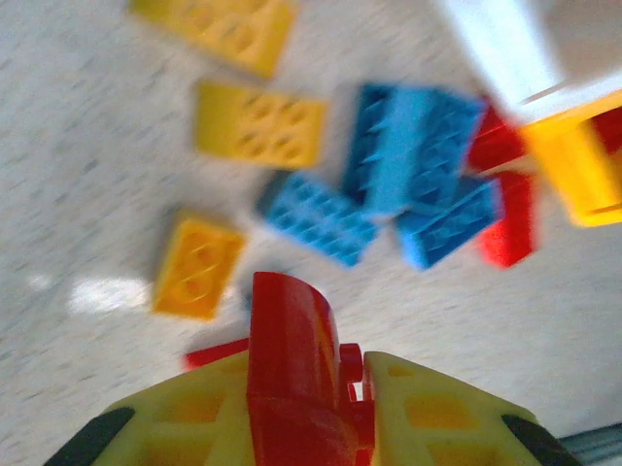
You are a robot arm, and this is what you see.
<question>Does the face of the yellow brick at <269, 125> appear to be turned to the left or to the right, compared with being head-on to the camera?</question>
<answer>To the right</answer>
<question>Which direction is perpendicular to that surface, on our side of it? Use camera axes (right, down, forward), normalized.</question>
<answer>x=0.42, y=0.36, z=-0.83</answer>
